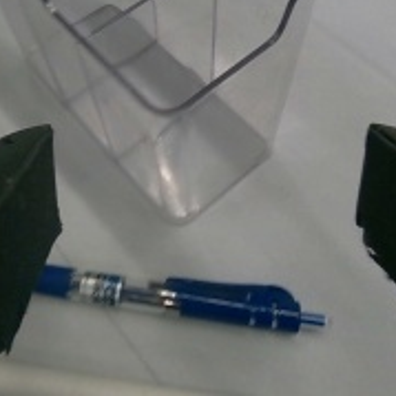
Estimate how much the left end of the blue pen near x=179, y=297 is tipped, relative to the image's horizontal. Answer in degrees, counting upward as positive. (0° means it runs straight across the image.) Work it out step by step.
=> Ends: left x=37, y=282; right x=326, y=313
Result: 6
